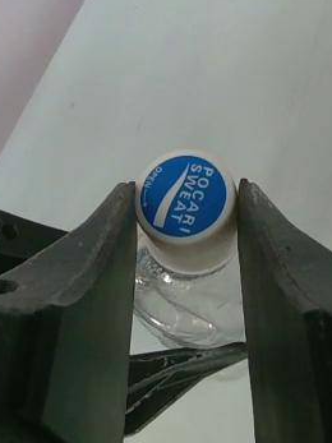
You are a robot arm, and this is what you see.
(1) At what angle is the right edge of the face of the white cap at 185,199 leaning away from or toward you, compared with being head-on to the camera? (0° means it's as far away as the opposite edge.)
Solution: toward by 4 degrees
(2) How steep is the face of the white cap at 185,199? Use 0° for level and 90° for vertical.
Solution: 30 degrees
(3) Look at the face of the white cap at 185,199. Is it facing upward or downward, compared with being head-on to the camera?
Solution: up
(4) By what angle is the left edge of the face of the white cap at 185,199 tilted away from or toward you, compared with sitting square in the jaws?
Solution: away by 3 degrees
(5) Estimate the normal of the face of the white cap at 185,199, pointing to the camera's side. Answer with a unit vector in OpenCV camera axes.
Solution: x=-0.10, y=-0.17, z=-0.98
